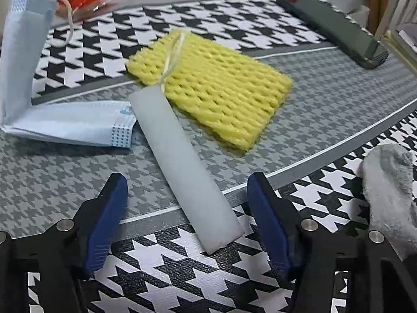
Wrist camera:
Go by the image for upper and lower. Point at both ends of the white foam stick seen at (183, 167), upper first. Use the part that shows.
(139, 89) and (229, 243)
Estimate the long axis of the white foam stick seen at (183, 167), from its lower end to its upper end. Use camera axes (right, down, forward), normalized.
(-0.51, -0.80, 0.32)
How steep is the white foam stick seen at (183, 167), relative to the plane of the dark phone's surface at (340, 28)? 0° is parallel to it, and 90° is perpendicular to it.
4°.
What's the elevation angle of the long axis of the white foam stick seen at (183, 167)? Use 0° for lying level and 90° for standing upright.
4°.
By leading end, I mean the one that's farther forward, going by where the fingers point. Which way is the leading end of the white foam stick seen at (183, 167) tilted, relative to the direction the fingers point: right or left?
Left.
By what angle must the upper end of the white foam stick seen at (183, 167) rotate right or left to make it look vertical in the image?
Turn it 30° right.
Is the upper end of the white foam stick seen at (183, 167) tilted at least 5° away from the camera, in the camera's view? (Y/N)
Y
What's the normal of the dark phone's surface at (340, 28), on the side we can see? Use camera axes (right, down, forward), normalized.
(0.10, -0.49, -0.87)
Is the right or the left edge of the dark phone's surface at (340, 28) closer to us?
The left edge.
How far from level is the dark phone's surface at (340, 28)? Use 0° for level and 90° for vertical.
1°.
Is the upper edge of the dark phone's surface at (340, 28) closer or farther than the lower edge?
Farther.
